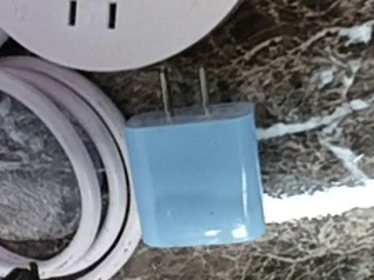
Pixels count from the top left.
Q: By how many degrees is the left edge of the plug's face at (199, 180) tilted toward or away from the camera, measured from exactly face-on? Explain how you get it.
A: Normal (right, down, forward): (-0.12, 0.26, -0.96)
Result: 6 degrees away from the camera
